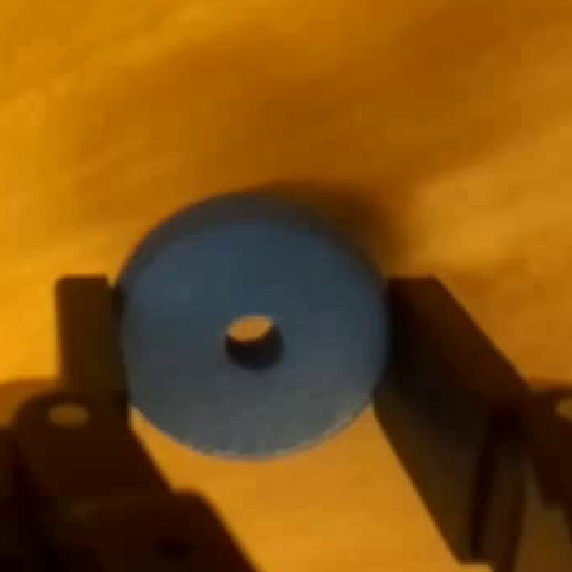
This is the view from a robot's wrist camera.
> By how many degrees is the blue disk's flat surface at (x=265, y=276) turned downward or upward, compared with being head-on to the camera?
downward by 14°
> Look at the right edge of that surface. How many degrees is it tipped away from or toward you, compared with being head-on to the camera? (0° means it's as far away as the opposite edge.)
away from me by 5°
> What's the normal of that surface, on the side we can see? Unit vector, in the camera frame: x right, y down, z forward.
x=0.11, y=0.24, z=-0.96
